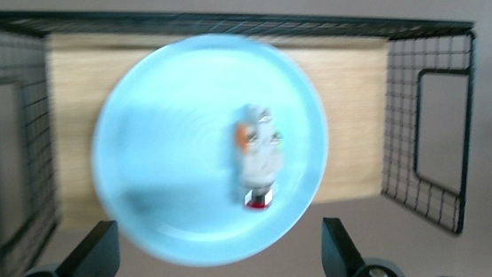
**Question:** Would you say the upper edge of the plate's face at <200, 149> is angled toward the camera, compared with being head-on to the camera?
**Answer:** Yes

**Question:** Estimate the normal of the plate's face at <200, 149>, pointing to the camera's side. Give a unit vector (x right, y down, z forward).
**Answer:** x=0.20, y=0.27, z=-0.94

